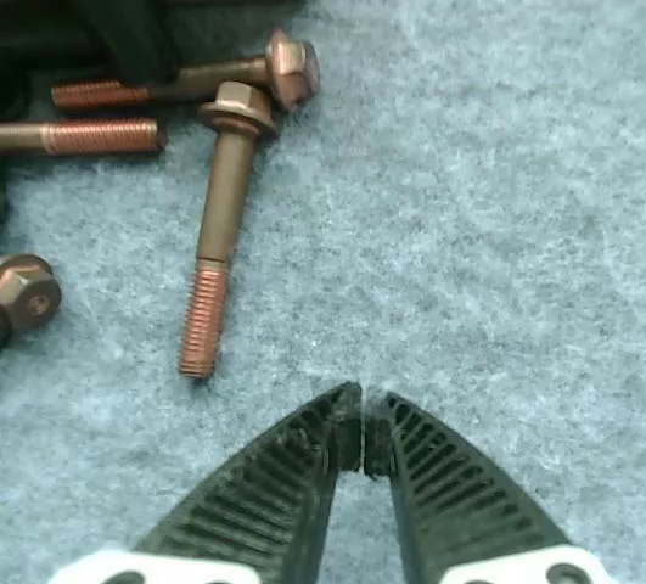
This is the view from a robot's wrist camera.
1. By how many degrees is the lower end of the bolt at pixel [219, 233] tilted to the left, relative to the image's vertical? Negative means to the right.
10
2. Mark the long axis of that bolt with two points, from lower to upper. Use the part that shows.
[193, 377] and [246, 85]
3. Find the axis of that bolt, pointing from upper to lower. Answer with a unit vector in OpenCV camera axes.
x=-0.16, y=0.99, z=-0.05
